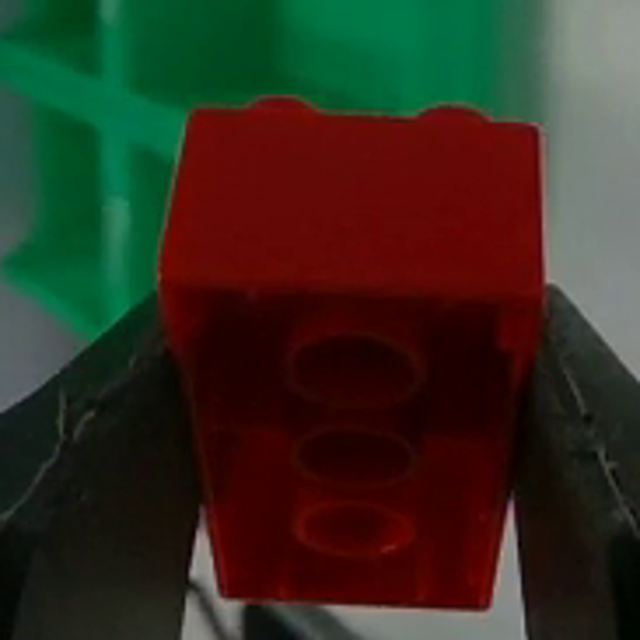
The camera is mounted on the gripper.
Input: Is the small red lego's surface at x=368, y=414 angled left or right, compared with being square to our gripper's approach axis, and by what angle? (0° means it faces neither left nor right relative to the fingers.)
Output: 1 degree left
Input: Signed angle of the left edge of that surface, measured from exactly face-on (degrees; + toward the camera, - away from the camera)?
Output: -5
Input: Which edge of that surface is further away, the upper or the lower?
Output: Lower
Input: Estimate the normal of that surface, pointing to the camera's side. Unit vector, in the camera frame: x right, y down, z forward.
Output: [-0.08, 0.76, -0.64]
